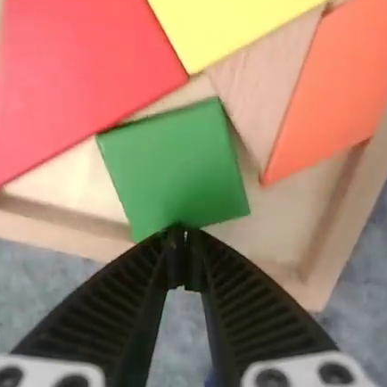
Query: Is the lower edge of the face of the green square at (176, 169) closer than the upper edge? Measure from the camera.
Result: no
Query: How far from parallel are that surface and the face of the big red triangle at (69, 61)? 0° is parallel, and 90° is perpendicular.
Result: 2°
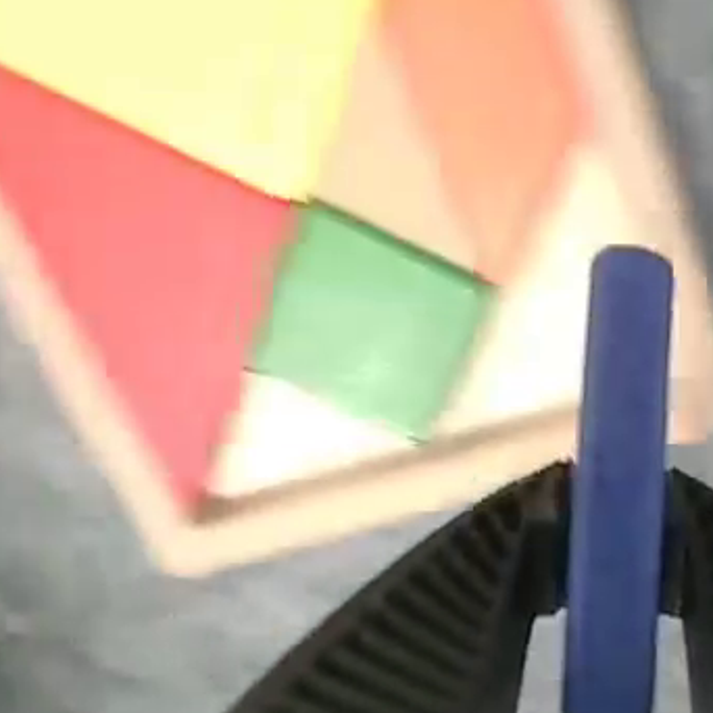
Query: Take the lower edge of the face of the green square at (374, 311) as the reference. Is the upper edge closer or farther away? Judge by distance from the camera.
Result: closer
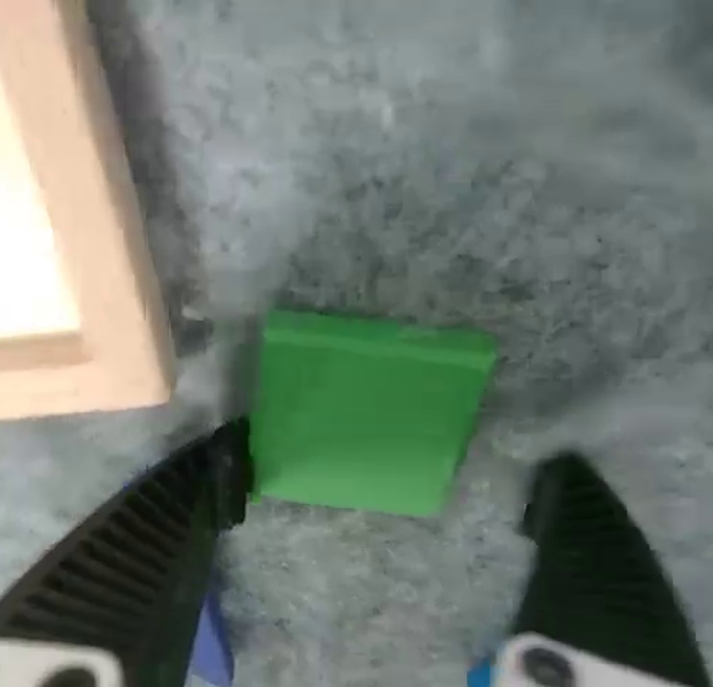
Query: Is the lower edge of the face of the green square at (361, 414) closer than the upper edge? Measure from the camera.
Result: no
